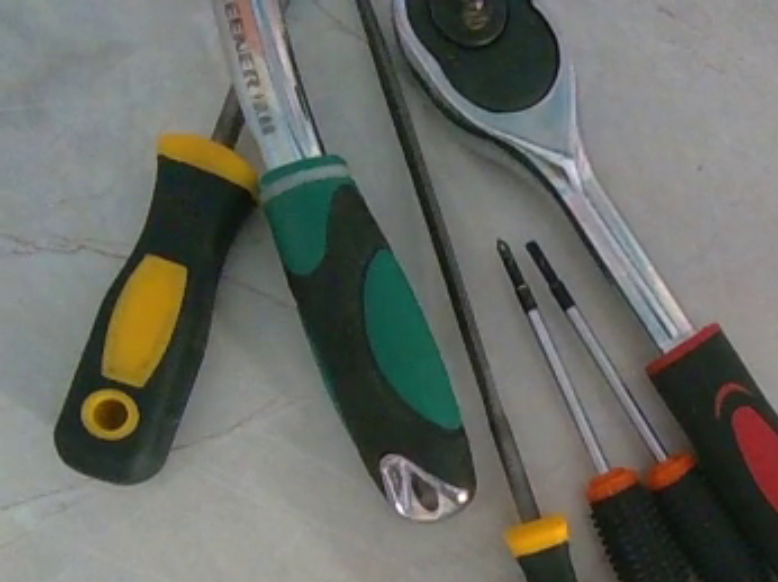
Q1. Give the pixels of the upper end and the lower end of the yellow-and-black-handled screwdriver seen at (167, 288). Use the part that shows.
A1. (237, 96) and (98, 478)

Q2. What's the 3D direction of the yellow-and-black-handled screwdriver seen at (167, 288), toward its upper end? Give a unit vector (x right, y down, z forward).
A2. [0.33, -0.91, 0.26]

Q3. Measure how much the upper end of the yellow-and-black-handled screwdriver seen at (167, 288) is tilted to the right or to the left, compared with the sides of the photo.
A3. right by 20 degrees

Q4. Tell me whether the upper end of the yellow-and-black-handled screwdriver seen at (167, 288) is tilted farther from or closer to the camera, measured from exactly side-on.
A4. farther

